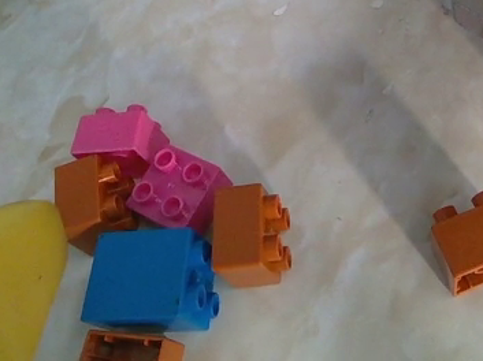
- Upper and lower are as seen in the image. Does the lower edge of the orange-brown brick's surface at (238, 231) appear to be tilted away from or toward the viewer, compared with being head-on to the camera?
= toward
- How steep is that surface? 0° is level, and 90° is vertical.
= 1 degree
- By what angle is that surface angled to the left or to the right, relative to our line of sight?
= 20 degrees left
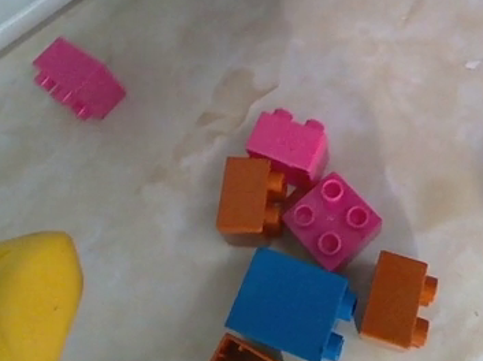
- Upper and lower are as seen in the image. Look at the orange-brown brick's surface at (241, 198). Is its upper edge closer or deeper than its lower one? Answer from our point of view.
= deeper
